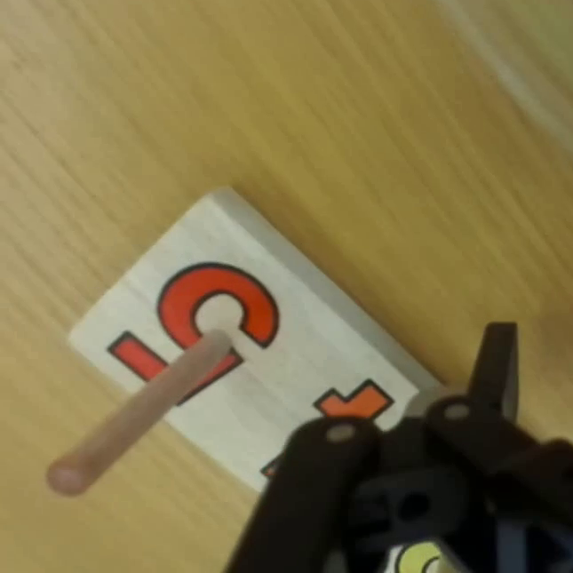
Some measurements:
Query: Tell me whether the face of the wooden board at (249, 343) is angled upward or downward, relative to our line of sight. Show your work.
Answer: Normal (right, down, forward): x=-0.35, y=0.35, z=-0.87
Result: Downward
